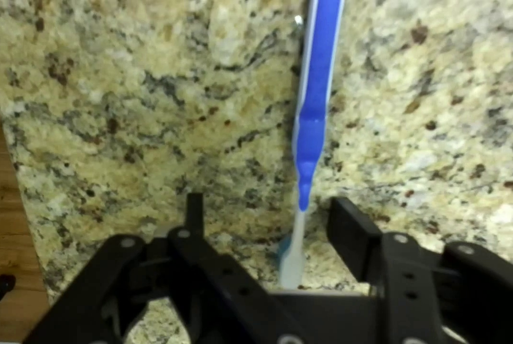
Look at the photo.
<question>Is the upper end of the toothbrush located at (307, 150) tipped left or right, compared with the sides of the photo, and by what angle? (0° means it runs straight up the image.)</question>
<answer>right by 6 degrees</answer>
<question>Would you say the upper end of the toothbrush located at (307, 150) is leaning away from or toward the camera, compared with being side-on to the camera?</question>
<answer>toward</answer>
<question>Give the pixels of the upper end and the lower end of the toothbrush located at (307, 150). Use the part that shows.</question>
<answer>(324, 0) and (291, 289)</answer>
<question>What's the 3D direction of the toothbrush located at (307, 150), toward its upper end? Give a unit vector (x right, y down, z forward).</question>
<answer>[0.03, -0.88, -0.47]</answer>
